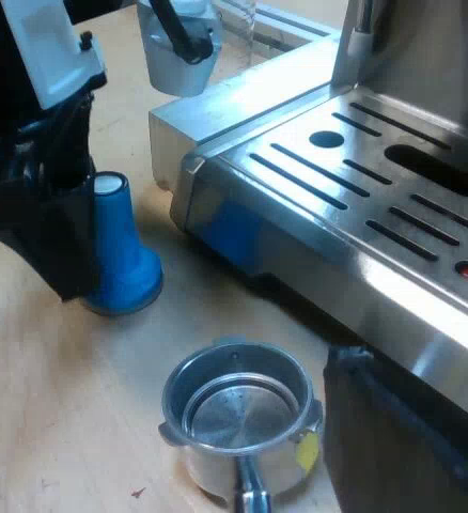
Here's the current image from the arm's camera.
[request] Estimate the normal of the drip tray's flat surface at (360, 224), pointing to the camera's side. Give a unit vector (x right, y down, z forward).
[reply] [0.01, -0.75, -0.66]
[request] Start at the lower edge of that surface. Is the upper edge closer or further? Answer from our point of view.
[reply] further
